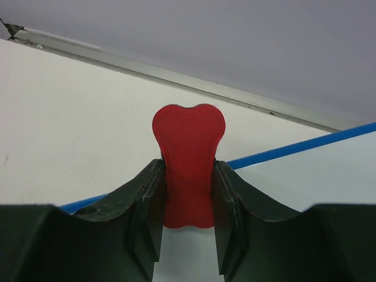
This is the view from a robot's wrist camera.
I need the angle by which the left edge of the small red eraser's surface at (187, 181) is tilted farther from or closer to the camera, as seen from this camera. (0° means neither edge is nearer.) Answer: Closer to the camera by 1 degree
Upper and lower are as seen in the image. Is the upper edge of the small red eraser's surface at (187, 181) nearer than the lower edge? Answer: Yes
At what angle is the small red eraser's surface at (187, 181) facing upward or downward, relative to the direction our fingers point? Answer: Upward by 35 degrees
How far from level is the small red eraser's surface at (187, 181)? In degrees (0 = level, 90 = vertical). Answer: 45 degrees
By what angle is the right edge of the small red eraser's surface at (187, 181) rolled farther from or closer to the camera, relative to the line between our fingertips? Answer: Farther from the camera by 1 degree
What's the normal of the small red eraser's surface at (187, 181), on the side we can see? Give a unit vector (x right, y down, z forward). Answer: x=0.02, y=0.29, z=-0.96
